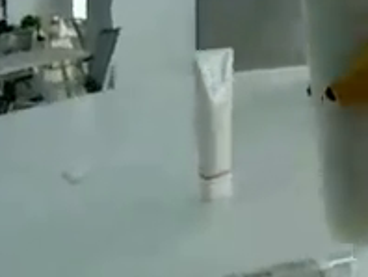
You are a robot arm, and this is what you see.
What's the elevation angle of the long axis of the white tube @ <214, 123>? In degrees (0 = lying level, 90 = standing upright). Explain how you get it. Ends: lower <216, 197>; upper <213, 49>
Axis, upper to lower (right, down, forward): x=0.06, y=0.95, z=0.29
Up: x=-0.05, y=-0.95, z=-0.32
Result: 88°.
